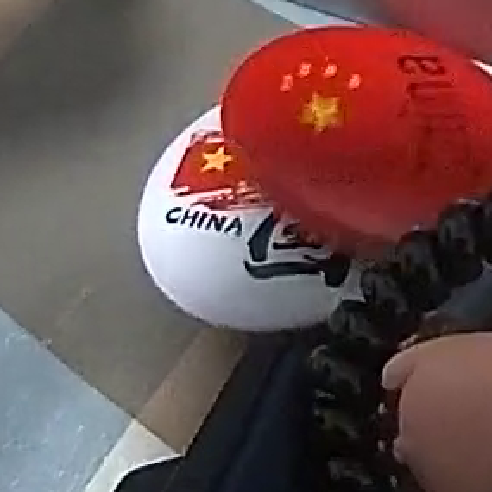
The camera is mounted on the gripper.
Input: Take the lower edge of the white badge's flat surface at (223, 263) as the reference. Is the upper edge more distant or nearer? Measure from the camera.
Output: More distant.
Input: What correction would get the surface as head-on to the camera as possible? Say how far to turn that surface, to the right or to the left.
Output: Turn it 27 degrees right.
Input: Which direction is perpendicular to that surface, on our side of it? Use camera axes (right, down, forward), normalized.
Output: (-0.39, -0.44, -0.81)
